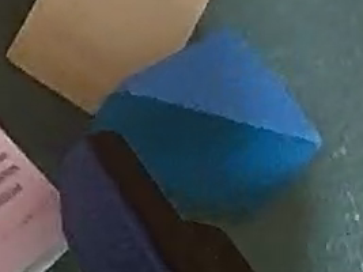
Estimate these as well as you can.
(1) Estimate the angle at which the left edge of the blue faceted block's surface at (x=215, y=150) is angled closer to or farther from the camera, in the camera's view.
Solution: 7 deg farther from the camera
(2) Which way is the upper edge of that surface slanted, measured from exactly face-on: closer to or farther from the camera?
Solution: closer to the camera
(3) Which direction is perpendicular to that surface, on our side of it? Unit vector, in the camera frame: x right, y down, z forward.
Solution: x=-0.10, y=0.80, z=-0.60
